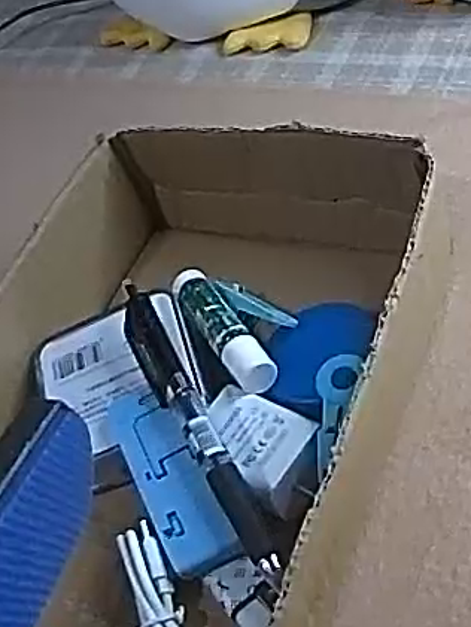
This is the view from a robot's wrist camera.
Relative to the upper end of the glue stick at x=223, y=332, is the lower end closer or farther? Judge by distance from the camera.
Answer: closer
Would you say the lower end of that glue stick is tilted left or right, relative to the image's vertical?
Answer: right
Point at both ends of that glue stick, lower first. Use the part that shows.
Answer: x=267, y=390 and x=179, y=273
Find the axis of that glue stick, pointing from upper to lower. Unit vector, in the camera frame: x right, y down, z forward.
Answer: [0.44, 0.56, -0.71]
